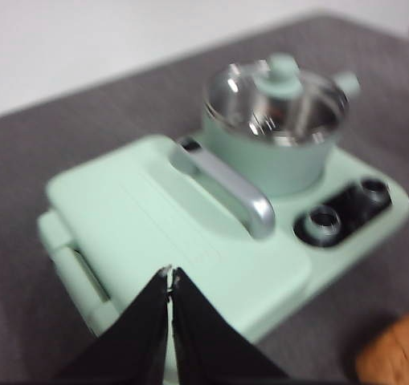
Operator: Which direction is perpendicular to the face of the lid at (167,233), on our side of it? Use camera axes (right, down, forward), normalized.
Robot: x=0.03, y=-0.70, z=-0.71
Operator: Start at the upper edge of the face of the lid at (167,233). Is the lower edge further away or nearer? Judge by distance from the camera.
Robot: Nearer
